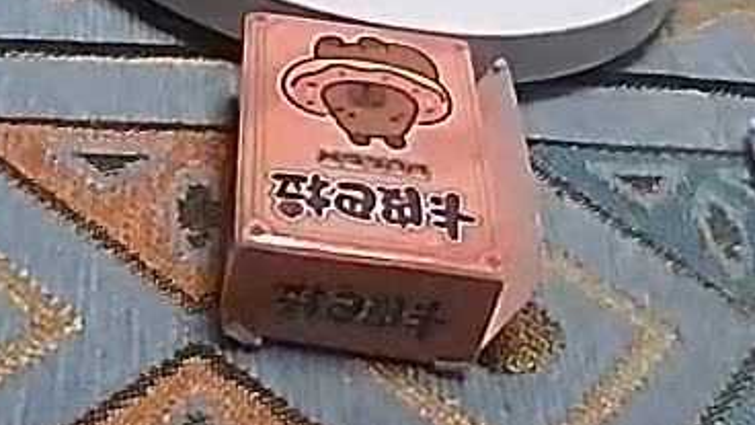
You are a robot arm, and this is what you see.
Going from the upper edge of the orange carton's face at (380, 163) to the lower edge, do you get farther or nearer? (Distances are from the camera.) nearer
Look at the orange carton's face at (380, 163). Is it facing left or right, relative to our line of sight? right
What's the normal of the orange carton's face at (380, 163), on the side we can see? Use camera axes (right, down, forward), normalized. (0.24, -0.69, -0.68)
